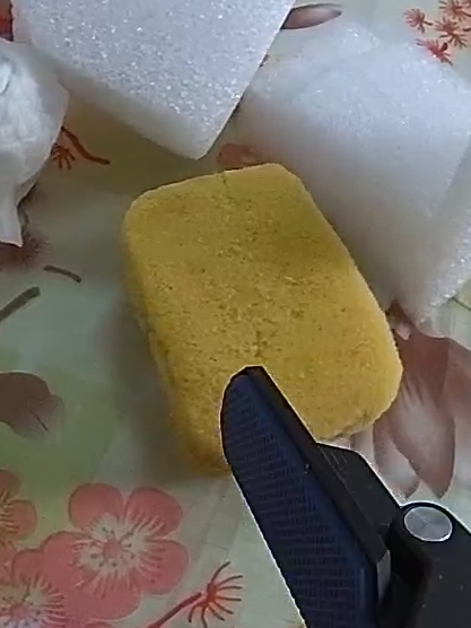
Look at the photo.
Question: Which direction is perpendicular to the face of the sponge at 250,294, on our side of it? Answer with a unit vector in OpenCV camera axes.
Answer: [0.16, -0.45, -0.88]

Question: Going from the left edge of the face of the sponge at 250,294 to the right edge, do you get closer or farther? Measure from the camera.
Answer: farther

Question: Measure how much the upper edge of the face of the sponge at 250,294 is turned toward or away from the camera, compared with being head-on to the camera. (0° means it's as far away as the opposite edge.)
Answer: away from the camera by 29 degrees

